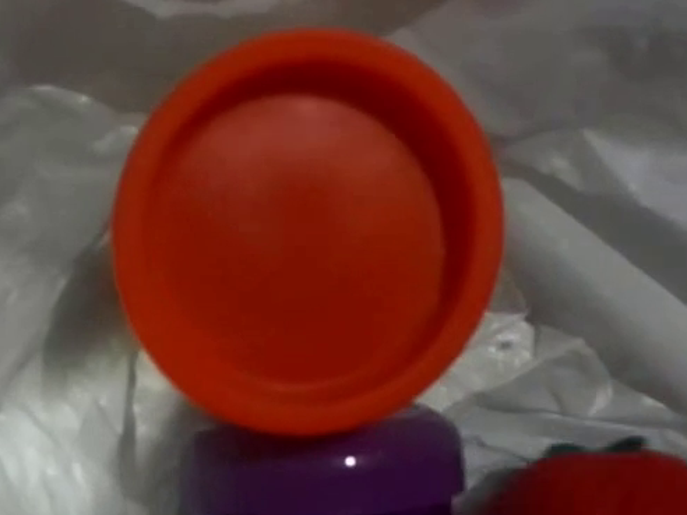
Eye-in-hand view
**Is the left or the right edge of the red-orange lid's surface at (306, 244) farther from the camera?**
The right edge

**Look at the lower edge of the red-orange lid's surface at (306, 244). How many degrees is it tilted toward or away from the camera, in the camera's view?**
1 deg toward the camera

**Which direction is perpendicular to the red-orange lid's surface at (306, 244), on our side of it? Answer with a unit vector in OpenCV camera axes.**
(0.22, 0.00, -0.98)

